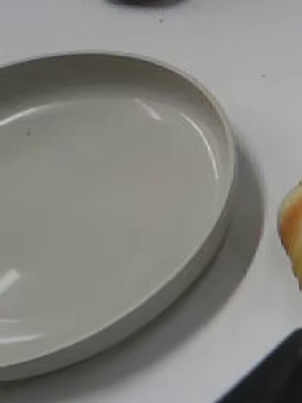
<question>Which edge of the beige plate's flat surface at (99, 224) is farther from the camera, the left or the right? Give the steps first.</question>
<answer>Normal (right, down, forward): [-0.37, -0.59, -0.71]
Result: The left edge.</answer>
